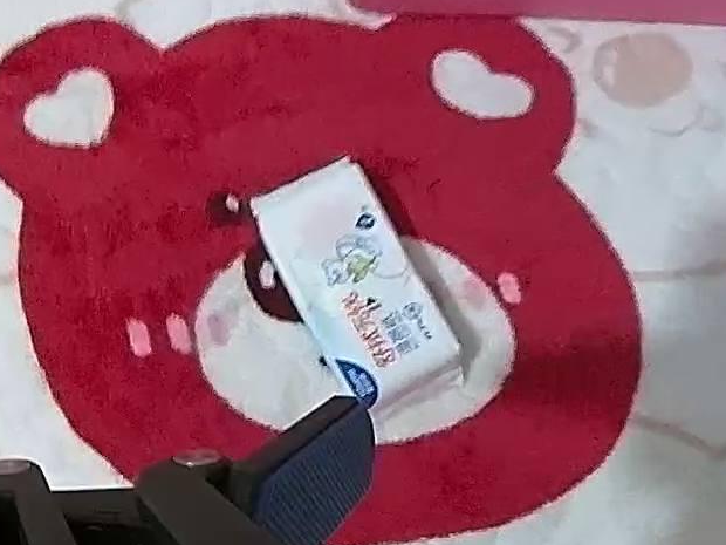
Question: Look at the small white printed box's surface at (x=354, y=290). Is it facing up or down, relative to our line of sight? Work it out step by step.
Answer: Normal (right, down, forward): (0.07, -0.30, -0.95)
Result: up

